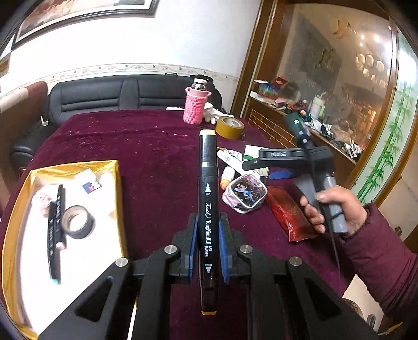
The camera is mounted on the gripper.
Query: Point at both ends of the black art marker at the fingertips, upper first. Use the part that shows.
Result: (207, 129) and (209, 315)
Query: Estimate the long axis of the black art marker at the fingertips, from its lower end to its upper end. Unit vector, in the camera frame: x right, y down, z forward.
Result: (-0.01, -0.96, 0.28)
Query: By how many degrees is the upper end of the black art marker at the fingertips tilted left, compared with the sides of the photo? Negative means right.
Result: 0
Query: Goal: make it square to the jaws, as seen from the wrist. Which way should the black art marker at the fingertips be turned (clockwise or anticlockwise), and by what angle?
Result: turn it 1 degree clockwise
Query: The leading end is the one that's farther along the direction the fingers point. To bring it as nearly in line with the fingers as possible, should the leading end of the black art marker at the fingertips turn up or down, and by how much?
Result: turn it 61 degrees down
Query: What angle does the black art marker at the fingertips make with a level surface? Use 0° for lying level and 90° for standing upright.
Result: 38 degrees
